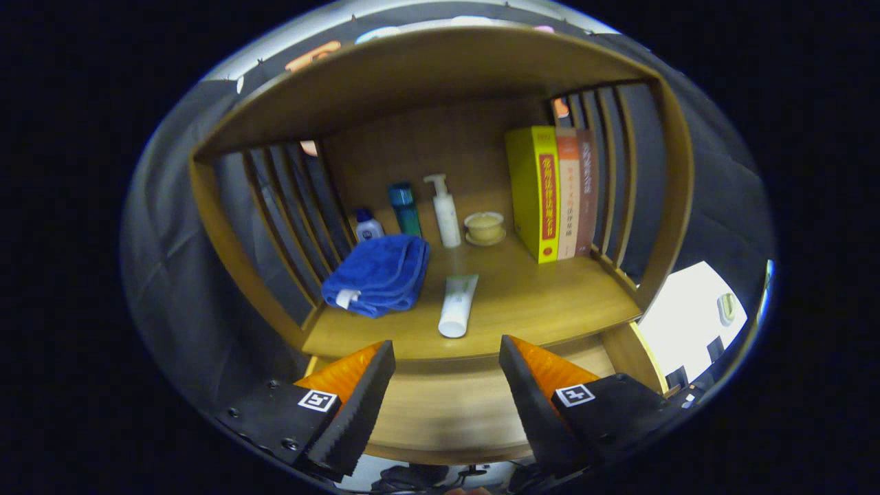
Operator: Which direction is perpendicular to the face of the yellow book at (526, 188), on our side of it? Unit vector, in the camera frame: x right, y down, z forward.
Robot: [-0.98, 0.19, 0.06]
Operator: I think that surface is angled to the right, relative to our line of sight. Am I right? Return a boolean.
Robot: False
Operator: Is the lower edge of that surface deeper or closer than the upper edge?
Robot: Deeper
